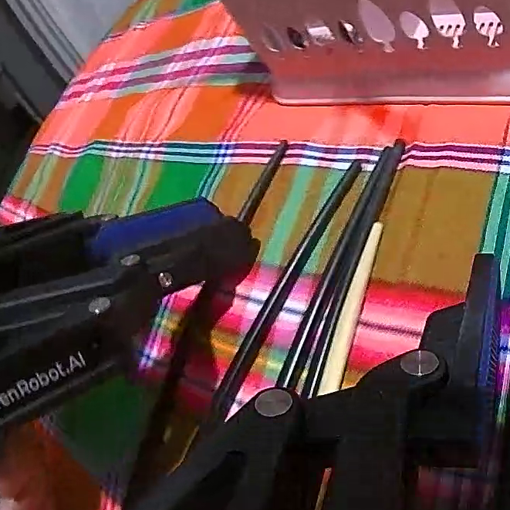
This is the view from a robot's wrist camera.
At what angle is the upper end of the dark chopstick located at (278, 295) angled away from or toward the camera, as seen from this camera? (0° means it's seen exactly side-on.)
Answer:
0 degrees
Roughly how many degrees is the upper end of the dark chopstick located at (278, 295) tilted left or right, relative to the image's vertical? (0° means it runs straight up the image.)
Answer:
29 degrees right
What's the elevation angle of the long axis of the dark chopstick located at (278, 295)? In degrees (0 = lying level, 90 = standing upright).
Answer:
0 degrees
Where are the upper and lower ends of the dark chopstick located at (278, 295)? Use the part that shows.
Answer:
(359, 162) and (207, 431)
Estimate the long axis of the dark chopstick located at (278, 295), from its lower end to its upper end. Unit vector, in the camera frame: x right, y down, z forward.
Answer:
x=0.54, y=-0.84, z=0.04
